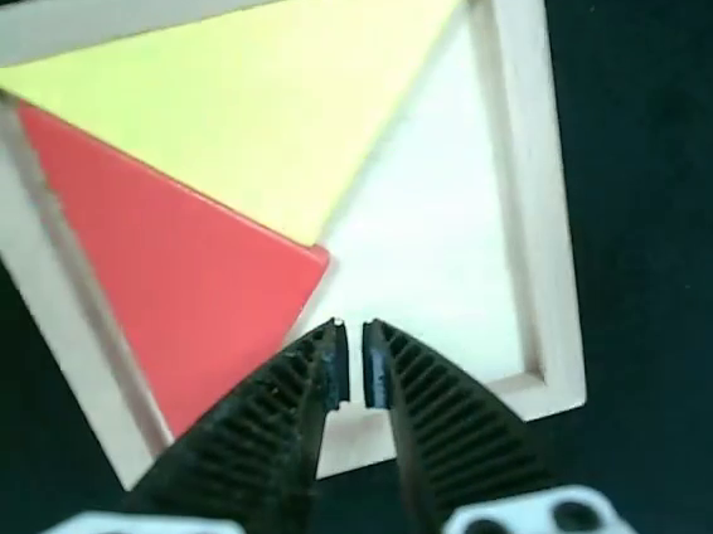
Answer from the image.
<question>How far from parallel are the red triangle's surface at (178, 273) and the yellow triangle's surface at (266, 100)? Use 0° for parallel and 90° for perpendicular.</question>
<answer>2 degrees</answer>
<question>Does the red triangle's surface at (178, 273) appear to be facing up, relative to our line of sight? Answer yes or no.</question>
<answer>no</answer>
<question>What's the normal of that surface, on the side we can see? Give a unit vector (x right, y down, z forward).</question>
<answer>x=0.06, y=0.38, z=-0.92</answer>
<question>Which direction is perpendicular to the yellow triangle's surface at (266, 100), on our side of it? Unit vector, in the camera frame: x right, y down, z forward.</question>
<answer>x=0.08, y=0.35, z=-0.93</answer>
